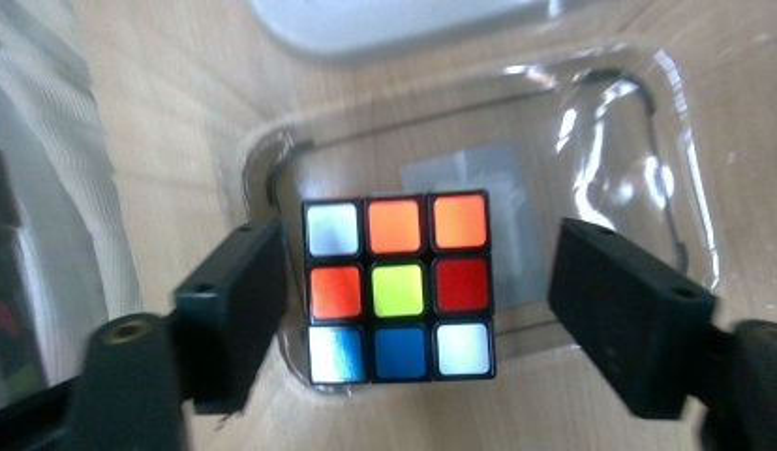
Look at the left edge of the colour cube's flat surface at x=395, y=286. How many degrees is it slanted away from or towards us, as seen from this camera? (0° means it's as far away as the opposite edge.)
0 degrees.
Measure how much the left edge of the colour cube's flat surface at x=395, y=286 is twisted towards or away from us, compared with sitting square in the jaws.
Away by 3 degrees.
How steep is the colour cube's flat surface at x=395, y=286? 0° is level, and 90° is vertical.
5 degrees.
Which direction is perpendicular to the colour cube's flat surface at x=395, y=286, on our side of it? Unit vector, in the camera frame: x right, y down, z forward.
[-0.02, -0.04, -1.00]
